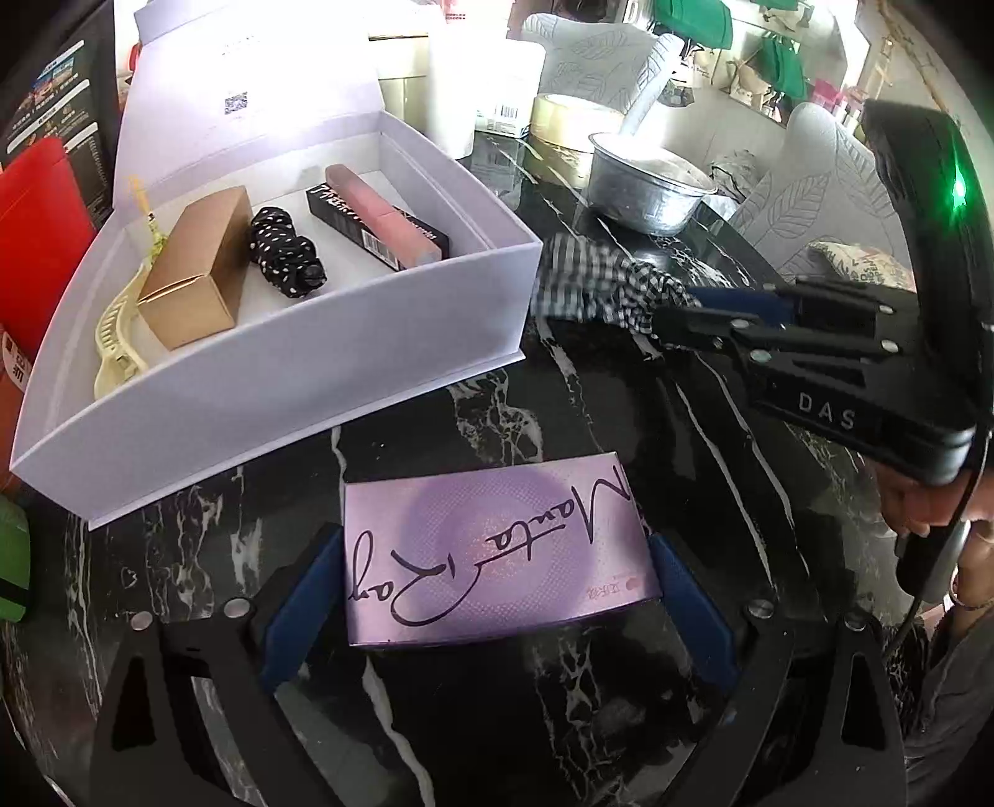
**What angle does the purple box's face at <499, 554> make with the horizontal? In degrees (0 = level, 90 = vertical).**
5 deg

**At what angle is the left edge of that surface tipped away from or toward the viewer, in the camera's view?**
3 deg toward

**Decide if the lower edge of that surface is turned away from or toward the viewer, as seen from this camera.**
toward

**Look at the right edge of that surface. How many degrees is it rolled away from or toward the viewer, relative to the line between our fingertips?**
2 deg away

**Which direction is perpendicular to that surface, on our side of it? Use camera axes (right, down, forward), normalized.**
x=0.04, y=-0.60, z=-0.80

